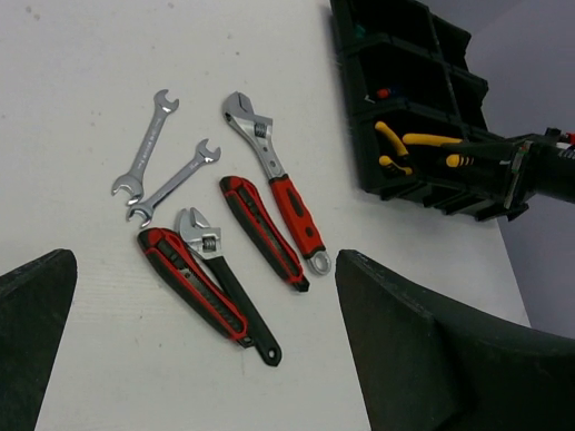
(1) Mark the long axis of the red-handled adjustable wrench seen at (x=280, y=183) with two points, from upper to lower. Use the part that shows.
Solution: (x=235, y=92) and (x=325, y=274)
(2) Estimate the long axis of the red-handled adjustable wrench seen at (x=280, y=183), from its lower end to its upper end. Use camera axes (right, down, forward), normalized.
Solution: (-0.44, -0.90, 0.07)
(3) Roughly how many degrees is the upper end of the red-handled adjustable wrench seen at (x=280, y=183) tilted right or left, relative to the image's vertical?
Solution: Left by 26°.
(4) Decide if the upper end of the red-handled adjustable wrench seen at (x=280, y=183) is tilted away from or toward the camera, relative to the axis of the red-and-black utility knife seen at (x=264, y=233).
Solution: Away.
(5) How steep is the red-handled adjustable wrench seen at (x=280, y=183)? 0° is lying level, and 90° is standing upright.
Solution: 1°.
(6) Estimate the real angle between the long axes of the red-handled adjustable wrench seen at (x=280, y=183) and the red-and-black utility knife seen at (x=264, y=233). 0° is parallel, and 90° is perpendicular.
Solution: 11°.
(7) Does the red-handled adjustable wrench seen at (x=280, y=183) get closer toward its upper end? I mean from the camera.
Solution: No.
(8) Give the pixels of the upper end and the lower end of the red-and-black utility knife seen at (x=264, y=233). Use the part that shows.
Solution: (x=226, y=175) and (x=303, y=293)
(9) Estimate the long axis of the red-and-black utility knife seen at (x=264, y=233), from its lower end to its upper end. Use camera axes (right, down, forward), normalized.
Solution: (-0.54, -0.84, -0.09)
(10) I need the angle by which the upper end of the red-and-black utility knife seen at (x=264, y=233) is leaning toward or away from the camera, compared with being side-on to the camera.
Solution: Toward by 6°.
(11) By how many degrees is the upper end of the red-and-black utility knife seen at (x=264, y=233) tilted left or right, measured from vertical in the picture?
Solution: Left by 33°.
